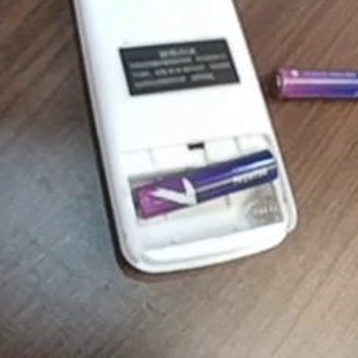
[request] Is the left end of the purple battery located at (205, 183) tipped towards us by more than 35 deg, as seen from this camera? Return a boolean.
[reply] false
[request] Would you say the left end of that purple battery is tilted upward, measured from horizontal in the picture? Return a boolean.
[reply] false
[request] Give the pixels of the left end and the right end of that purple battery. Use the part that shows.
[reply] (134, 204) and (276, 163)
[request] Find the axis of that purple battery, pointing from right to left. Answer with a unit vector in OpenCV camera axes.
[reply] [-0.93, 0.26, -0.27]
